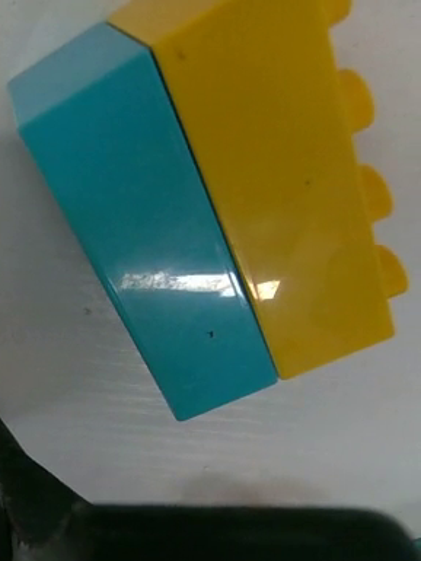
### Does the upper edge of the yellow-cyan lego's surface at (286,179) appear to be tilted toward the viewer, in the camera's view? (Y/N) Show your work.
Normal (right, down, forward): (0.33, 0.47, -0.82)
Result: Y

